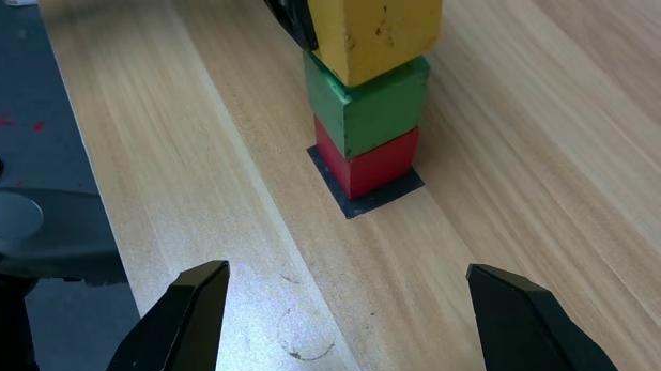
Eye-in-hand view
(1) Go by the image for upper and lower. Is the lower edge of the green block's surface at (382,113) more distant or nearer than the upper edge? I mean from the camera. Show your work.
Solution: Normal (right, down, forward): [0.45, 0.73, -0.52]
Result: More distant
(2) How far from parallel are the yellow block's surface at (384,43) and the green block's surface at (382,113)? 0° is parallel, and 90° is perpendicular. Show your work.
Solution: Normal (right, down, forward): [0.51, 0.59, -0.63]
Other normal: [0.45, 0.73, -0.52]
Result: 11 degrees
